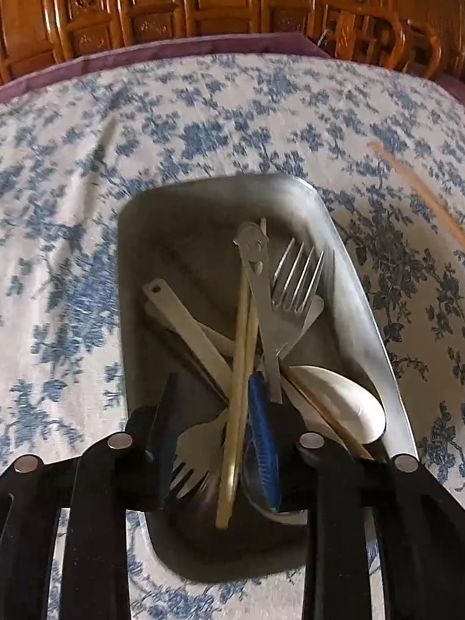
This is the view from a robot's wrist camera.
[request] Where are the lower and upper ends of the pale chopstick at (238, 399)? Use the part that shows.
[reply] (221, 529) and (251, 267)
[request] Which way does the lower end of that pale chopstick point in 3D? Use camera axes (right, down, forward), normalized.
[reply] (-0.10, 0.83, -0.55)
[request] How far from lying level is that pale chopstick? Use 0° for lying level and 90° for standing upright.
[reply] 7°
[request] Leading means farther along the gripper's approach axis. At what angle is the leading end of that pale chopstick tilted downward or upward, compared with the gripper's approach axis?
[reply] 40° upward
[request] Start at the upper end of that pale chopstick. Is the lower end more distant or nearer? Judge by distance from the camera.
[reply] Nearer
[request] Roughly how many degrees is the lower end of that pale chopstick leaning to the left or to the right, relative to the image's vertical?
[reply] 6° to the left
